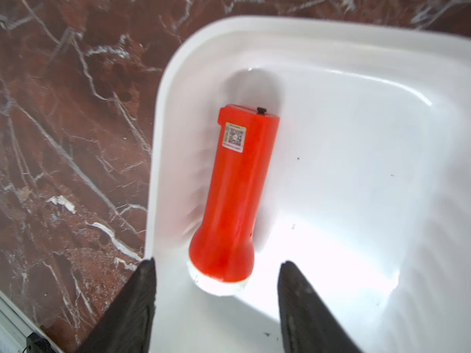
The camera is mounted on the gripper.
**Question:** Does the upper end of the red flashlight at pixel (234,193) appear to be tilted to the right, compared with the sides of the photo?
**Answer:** yep

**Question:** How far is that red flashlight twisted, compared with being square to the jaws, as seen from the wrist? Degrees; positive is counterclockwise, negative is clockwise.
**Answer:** -12

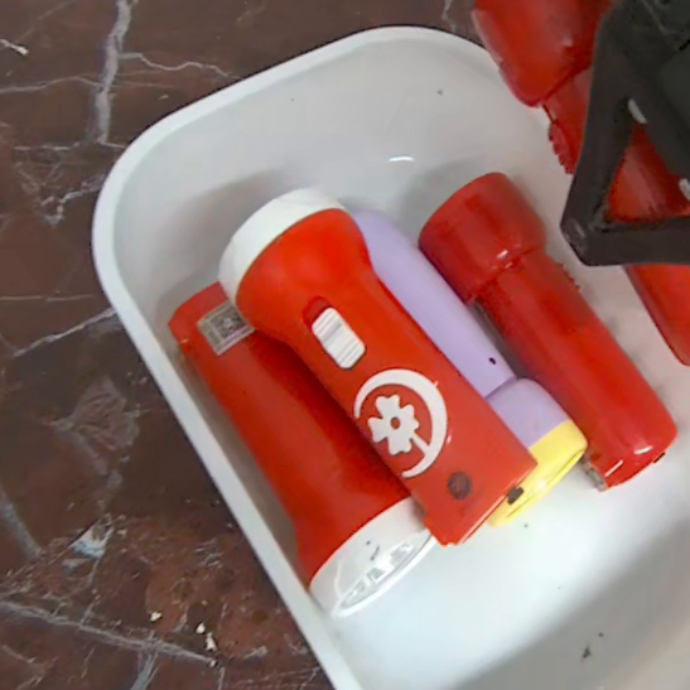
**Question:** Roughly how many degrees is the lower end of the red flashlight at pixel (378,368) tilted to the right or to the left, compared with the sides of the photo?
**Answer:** right by 40 degrees

